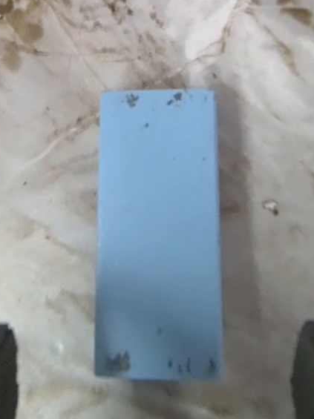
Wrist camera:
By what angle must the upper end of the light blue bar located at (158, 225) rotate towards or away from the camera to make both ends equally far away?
turn it away from the camera by 3°
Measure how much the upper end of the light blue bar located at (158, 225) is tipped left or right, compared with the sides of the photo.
0°
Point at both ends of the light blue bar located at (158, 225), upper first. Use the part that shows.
(158, 90) and (156, 381)
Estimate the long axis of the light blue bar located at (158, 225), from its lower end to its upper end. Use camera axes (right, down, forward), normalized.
(0.01, -1.00, -0.02)
